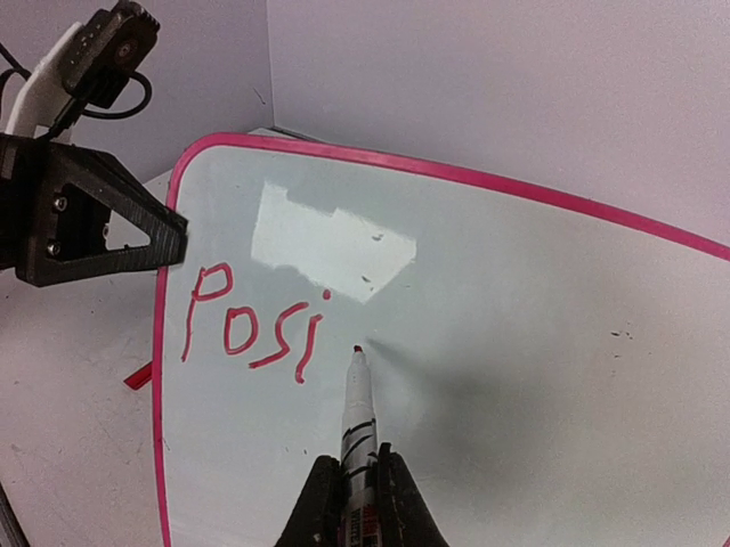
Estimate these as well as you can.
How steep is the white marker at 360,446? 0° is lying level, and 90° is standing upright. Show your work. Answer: Ends: upper 359,345; lower 360,546
Axis, lower to upper (right, down, forward): [-0.02, -0.33, 0.94]
Up: [0.03, -0.73, -0.68]
Result: 24°
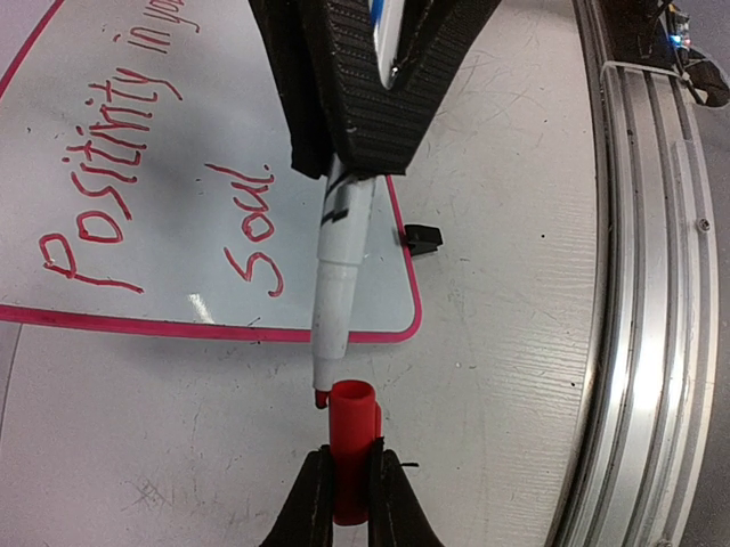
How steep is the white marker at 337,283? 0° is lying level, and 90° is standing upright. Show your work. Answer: Ends: upper 353,158; lower 321,407
Axis, lower to upper (right, down, forward): [0.14, -0.96, -0.22]
Up: [-0.27, -0.31, -0.91]
Result: 28°
